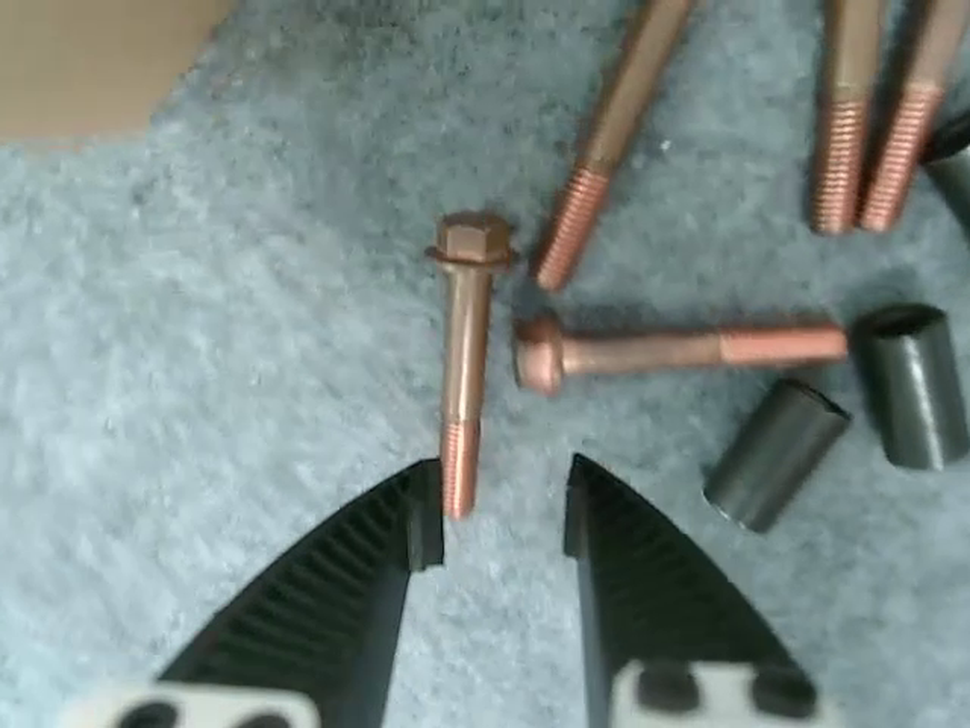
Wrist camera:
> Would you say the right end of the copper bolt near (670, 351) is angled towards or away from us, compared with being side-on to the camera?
away from us
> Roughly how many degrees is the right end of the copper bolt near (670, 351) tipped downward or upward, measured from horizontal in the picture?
upward by 3 degrees
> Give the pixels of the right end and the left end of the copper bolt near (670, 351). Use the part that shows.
(846, 342) and (515, 359)
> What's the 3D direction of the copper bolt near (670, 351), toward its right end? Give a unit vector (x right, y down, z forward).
x=1.00, y=-0.05, z=0.08
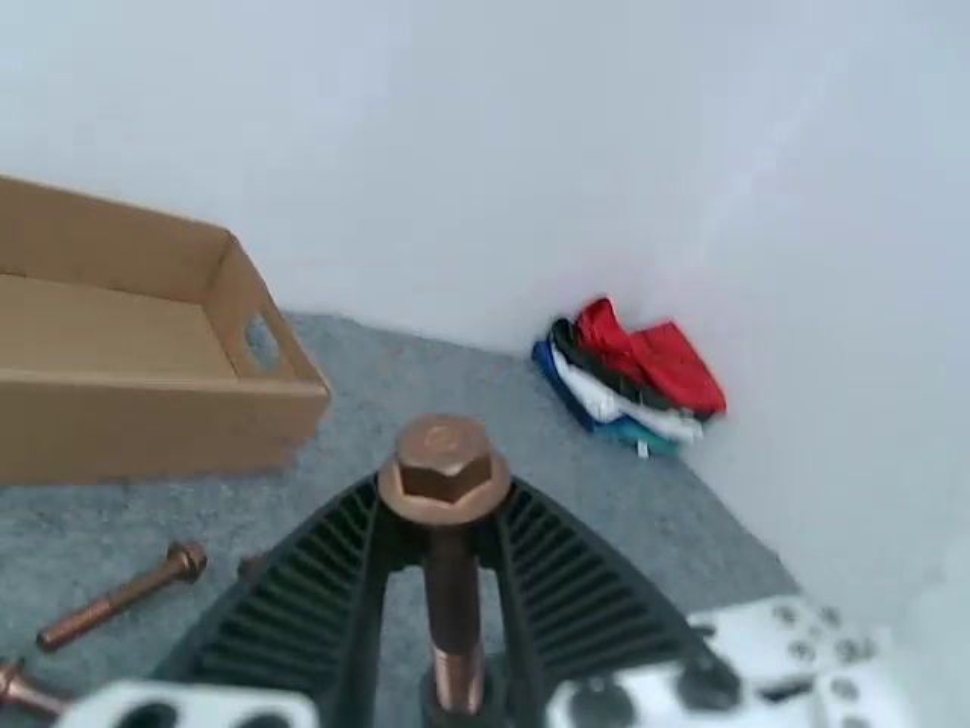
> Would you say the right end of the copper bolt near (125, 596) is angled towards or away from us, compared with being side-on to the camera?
away from us
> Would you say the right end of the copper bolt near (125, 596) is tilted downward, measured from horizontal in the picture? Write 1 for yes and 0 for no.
0
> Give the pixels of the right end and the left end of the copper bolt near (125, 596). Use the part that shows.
(204, 550) and (38, 647)
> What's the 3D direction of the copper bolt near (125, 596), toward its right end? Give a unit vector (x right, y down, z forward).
x=0.45, y=-0.24, z=0.86
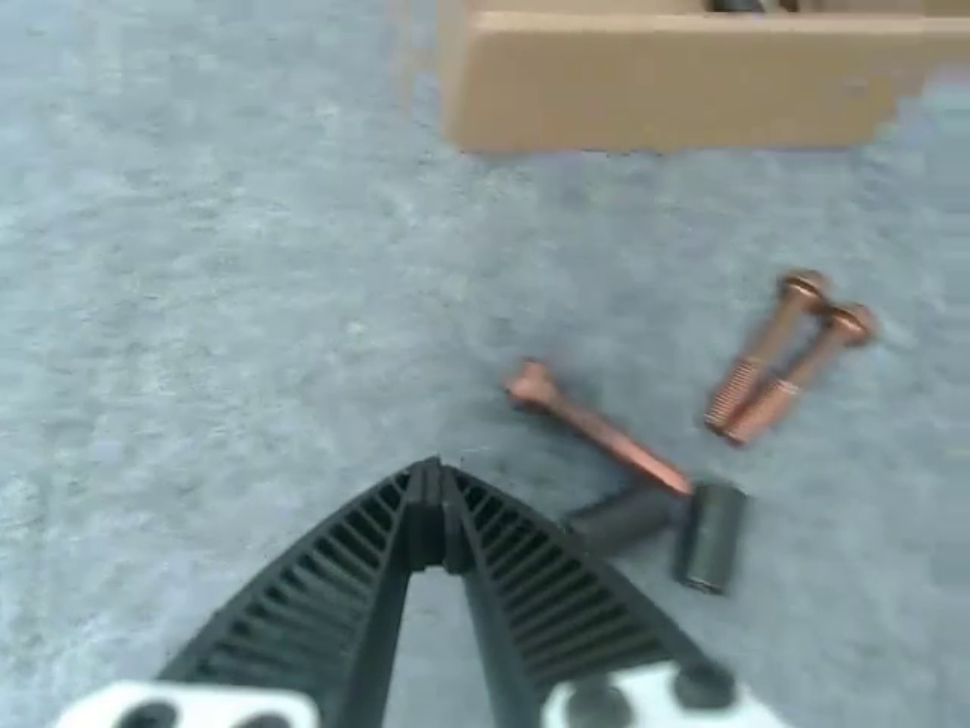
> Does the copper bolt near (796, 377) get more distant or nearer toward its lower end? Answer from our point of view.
nearer
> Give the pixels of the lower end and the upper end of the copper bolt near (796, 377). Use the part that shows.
(733, 442) and (863, 307)
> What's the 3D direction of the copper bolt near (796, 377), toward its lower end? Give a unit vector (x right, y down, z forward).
x=-0.73, y=0.65, z=-0.23
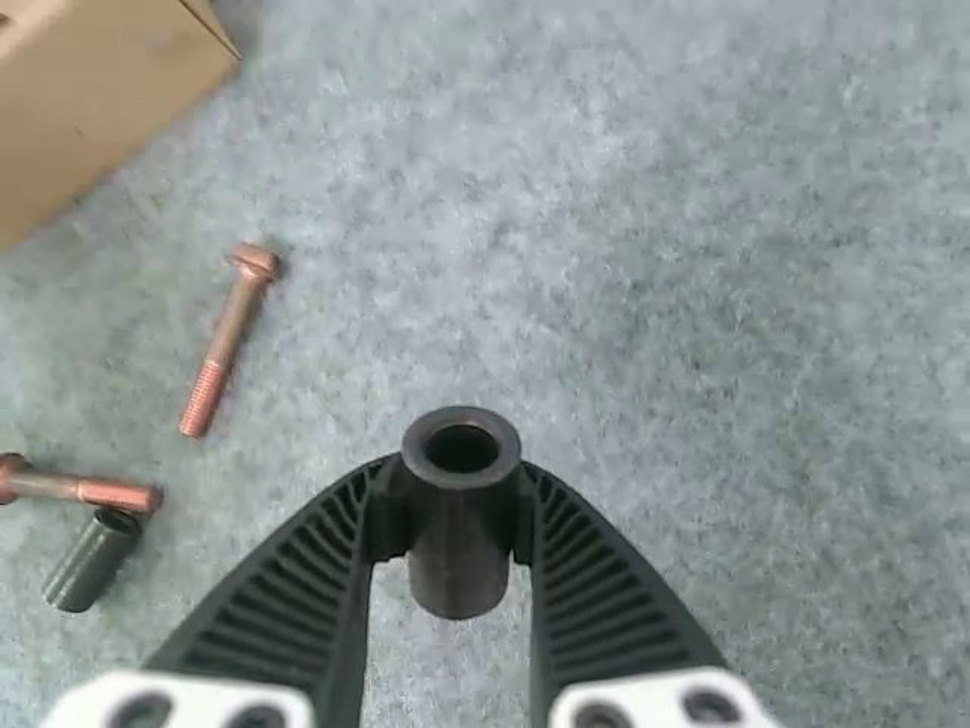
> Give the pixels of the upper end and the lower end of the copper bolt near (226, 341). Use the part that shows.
(262, 248) and (189, 436)
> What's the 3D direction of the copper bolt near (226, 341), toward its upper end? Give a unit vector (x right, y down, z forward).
x=0.34, y=-0.94, z=0.04
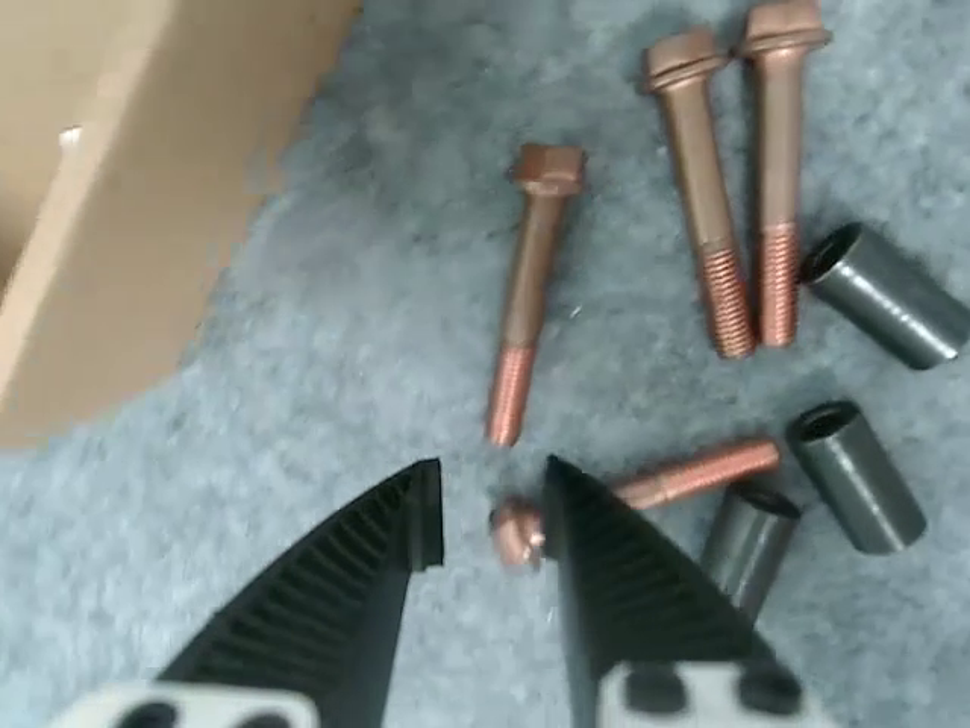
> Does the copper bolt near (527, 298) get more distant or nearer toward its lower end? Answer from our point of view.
more distant
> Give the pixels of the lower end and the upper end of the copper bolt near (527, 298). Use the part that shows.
(500, 445) and (555, 144)
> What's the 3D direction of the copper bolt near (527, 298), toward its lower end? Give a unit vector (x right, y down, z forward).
x=-0.16, y=0.94, z=0.31
